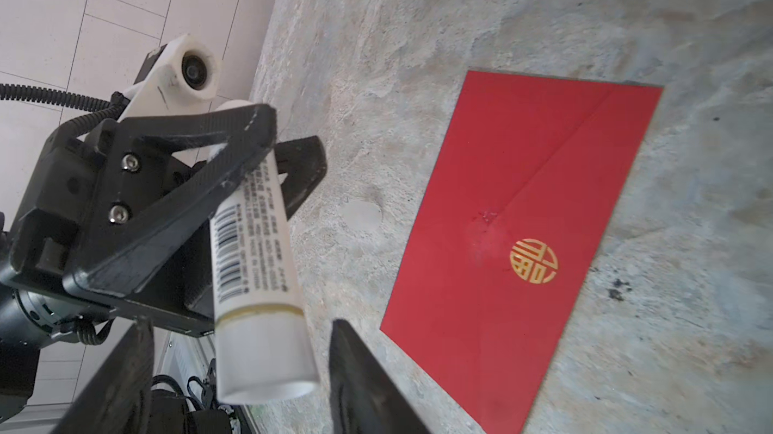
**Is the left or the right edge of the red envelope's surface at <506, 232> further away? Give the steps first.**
Normal (right, down, forward): (-0.66, -0.10, -0.75)
Result: The left edge.

